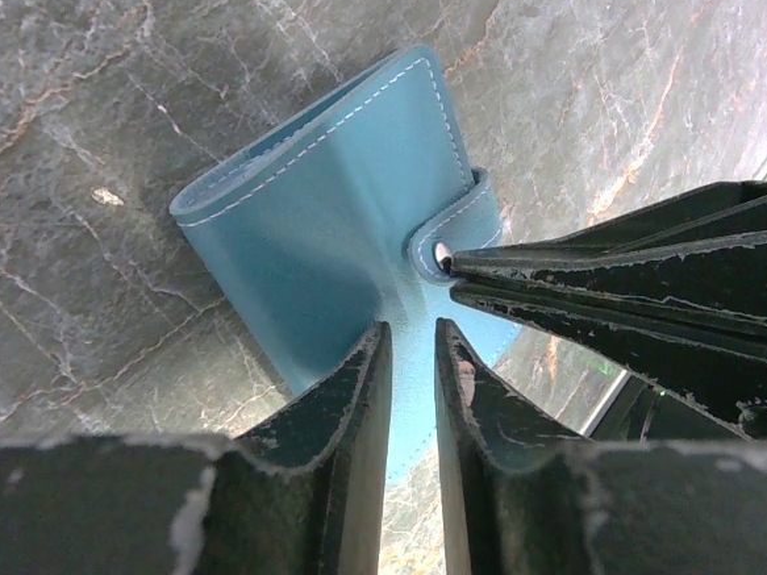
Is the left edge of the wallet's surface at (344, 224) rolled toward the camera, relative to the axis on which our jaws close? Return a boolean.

true

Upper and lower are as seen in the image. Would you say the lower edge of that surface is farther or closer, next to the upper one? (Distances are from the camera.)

farther

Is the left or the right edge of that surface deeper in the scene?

right

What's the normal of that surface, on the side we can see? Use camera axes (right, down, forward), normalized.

(0.61, 0.31, -0.73)

